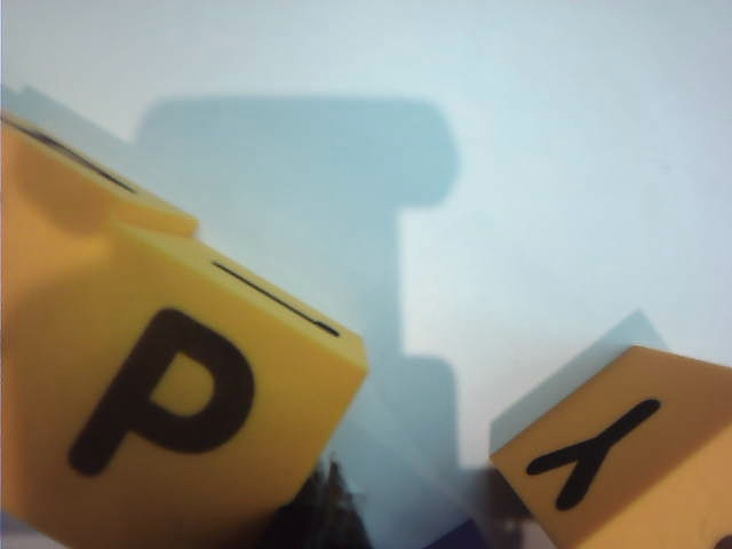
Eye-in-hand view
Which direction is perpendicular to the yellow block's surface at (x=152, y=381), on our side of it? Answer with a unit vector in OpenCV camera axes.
(0.05, 0.03, -1.00)
